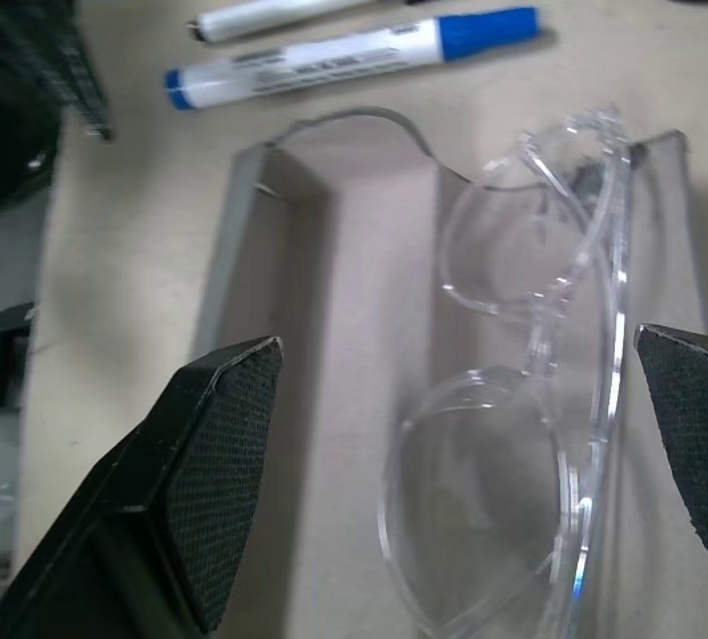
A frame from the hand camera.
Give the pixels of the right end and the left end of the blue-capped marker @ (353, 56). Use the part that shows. (537, 23) and (167, 91)
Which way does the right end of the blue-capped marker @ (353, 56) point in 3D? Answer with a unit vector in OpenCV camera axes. (0.96, -0.09, -0.28)
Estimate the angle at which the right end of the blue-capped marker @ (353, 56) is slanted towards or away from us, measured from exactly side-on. towards us by 14°
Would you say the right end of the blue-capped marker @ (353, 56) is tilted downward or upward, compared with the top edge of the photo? upward
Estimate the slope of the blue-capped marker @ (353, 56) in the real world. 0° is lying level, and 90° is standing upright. 3°
